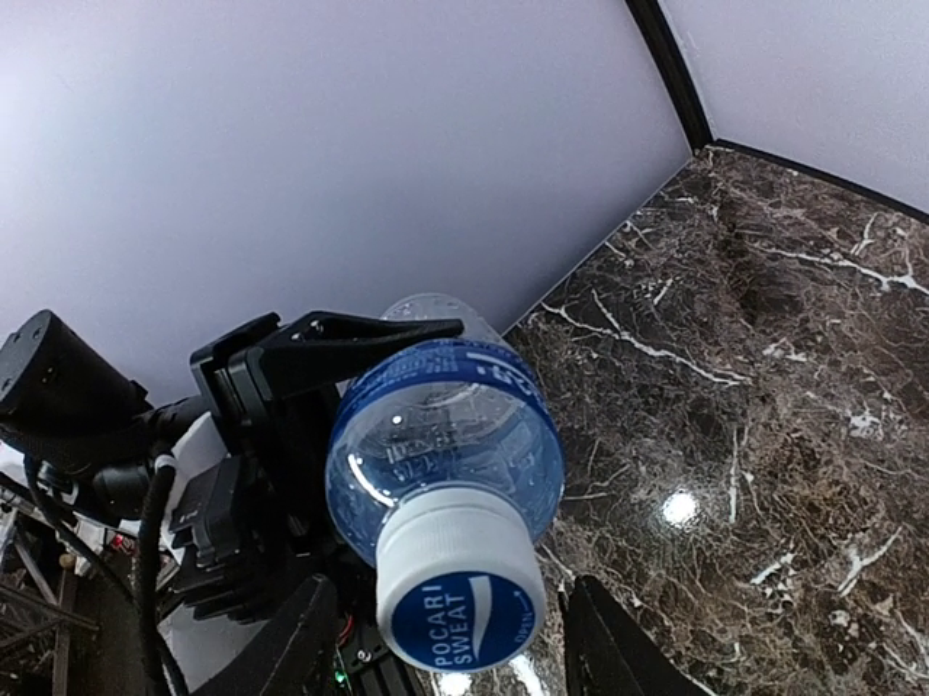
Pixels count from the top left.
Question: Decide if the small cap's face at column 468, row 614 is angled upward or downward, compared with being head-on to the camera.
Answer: Downward.

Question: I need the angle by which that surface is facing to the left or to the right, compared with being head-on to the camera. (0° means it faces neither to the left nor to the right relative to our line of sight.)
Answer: To the right by 4 degrees.

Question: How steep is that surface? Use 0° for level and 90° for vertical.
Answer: 64 degrees.

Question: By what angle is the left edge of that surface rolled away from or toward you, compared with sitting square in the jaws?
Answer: Toward me by 2 degrees.

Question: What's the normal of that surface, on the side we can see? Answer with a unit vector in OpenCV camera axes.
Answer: (0.05, 0.25, -0.97)

